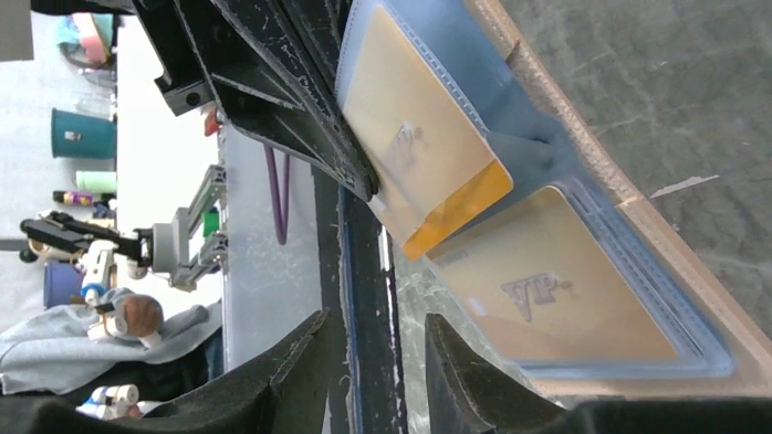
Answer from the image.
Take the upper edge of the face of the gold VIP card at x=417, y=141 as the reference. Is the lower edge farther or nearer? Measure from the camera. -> Farther
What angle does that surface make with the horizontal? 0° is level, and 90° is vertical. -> 31 degrees
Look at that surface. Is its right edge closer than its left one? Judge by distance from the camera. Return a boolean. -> True
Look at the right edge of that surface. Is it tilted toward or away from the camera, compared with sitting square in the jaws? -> Toward
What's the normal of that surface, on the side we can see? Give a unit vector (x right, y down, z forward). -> [-0.78, 0.47, -0.42]
